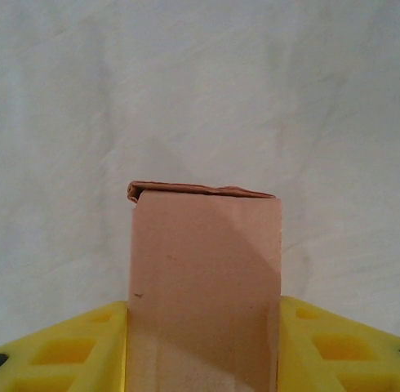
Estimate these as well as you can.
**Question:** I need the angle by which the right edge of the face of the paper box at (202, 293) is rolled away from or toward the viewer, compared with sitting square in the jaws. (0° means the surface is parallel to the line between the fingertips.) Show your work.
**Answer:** Normal (right, down, forward): (0.04, -0.12, -0.99)
Line between the fingertips: (1.00, -0.01, 0.00)
Result: away by 2°

